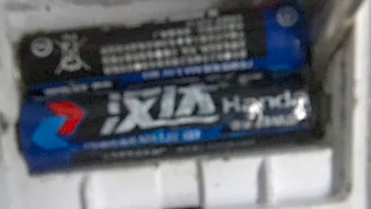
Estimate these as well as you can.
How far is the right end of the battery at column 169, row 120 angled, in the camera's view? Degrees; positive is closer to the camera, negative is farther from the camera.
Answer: -2
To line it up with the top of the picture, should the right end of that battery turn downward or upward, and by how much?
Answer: Turn it 7 deg down
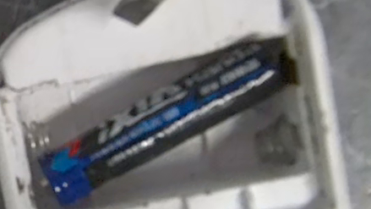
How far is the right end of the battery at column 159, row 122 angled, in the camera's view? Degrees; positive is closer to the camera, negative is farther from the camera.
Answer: -4
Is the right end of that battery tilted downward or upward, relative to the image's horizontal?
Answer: Up
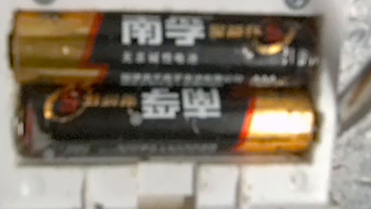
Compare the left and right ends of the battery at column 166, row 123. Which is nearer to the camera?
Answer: Left
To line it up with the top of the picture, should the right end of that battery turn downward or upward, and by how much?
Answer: Turn it 1 deg down
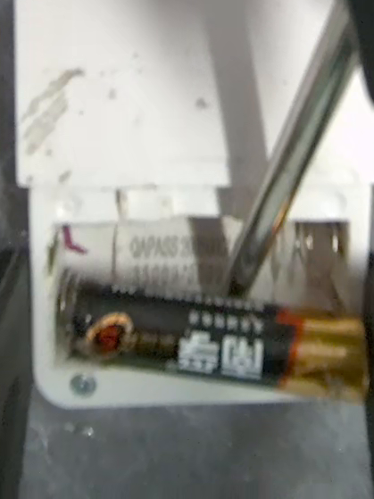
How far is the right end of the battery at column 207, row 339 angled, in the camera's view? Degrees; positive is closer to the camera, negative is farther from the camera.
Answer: 0
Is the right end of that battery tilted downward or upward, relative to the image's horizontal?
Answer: Down
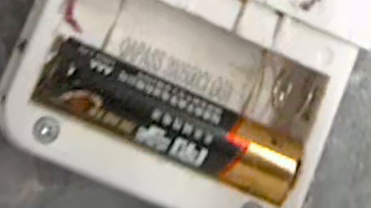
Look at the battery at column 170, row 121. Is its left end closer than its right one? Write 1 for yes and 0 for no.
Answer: 1
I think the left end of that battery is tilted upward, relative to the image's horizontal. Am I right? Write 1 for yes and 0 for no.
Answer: 1
